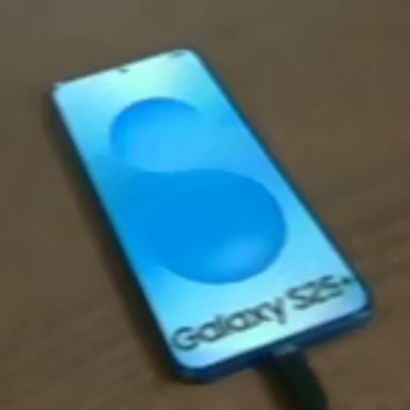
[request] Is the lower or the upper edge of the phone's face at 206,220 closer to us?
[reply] The lower edge.
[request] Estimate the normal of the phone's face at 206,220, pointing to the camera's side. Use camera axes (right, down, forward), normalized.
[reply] [-0.01, -0.66, -0.75]
